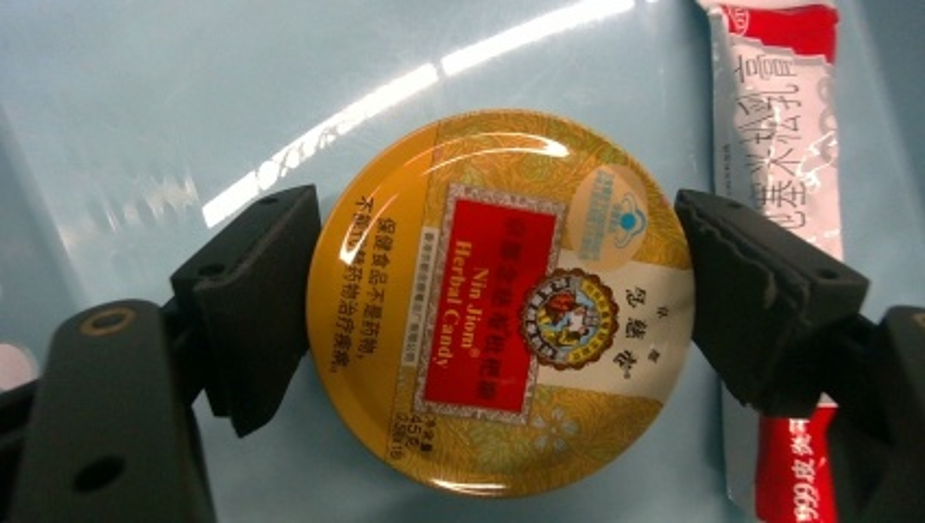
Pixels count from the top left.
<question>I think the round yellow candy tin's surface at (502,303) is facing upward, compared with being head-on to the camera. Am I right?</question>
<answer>Nope.</answer>
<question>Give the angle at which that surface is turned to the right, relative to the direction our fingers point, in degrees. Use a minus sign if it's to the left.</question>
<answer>5</answer>
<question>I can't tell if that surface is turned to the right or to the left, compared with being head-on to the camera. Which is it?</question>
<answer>Right.</answer>
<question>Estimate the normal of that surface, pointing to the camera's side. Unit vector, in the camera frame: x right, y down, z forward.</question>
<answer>x=0.09, y=0.10, z=-0.99</answer>
